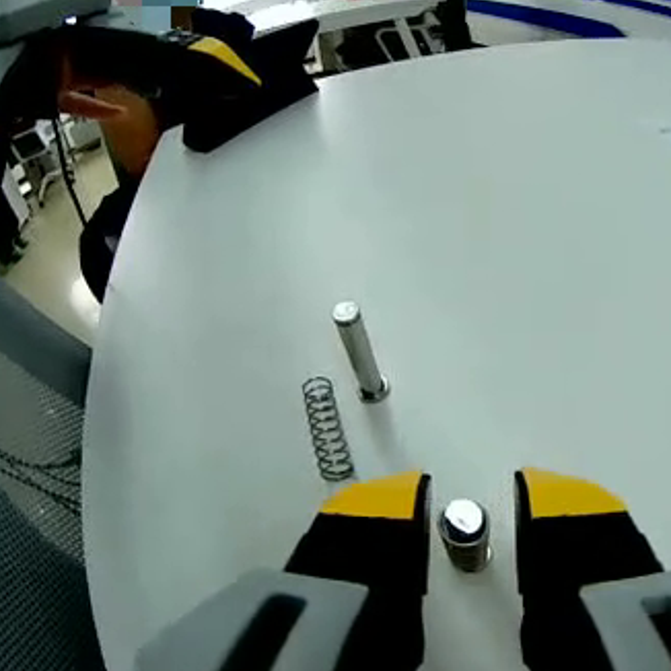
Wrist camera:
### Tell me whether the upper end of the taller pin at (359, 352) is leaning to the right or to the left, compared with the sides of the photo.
to the left

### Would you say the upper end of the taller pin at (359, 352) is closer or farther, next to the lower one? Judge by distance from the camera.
closer

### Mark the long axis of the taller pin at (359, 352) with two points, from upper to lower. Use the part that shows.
(341, 302) and (378, 401)

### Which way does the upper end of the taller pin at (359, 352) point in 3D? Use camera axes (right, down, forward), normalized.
x=-0.26, y=-0.65, z=-0.72

